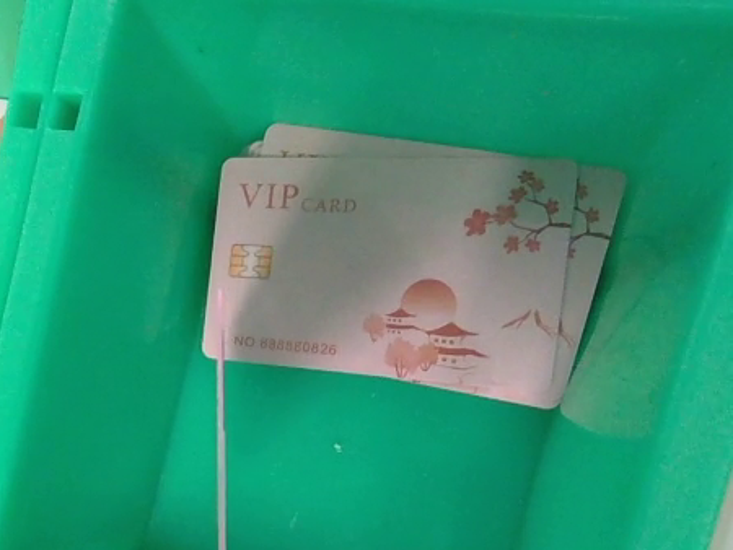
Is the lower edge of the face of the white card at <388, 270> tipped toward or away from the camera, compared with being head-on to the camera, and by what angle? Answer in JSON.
{"direction": "toward", "degrees": 7}
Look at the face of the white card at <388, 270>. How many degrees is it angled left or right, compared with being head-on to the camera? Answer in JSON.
{"direction": "left", "degrees": 3}
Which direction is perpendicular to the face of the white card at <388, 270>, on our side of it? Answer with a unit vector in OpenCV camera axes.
(-0.08, -0.11, -0.99)
